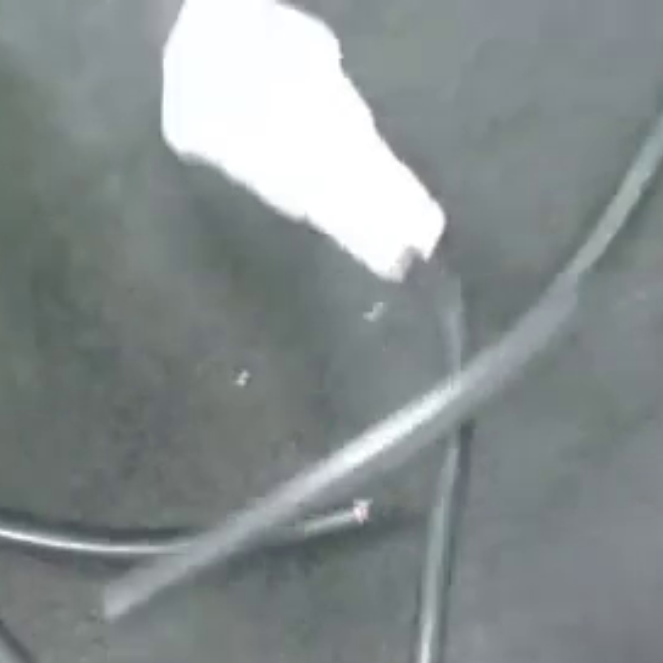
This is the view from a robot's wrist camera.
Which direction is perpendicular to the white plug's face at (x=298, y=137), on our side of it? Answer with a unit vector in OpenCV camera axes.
[0.01, 0.07, -1.00]
